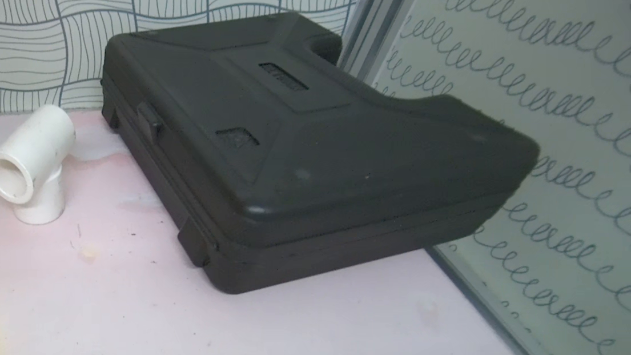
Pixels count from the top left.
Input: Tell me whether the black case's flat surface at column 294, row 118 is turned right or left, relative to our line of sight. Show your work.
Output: Normal (right, down, forward): x=0.34, y=-0.80, z=-0.50
Result: right
